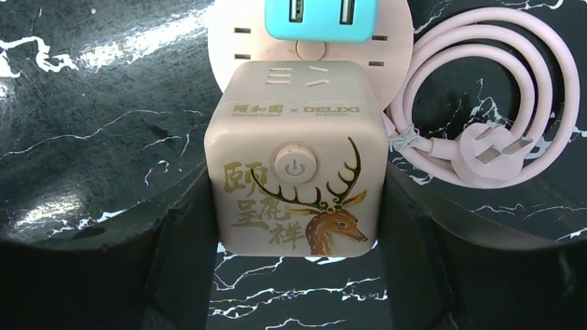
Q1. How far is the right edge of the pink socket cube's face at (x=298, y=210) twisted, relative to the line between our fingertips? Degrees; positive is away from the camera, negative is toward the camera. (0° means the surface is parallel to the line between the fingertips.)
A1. -1

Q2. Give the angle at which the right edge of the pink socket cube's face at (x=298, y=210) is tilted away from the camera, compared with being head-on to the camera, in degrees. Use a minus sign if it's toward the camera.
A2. -2

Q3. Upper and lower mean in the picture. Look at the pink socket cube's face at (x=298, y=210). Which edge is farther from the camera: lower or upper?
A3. lower

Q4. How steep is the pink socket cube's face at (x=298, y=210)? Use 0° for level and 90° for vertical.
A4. 6°

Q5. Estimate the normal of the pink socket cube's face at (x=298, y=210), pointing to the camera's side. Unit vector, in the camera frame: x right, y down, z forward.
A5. (-0.04, 0.56, -0.83)

